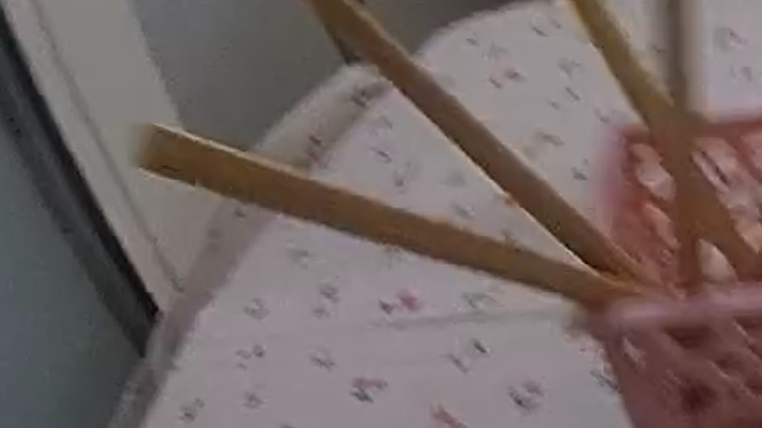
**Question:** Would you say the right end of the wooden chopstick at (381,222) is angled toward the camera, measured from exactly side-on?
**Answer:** nope

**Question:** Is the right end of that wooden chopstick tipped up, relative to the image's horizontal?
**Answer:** nope

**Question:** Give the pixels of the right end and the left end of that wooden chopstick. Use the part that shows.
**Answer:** (631,300) and (137,143)

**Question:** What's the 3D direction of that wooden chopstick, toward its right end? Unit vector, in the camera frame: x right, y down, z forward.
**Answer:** (0.79, 0.25, 0.56)

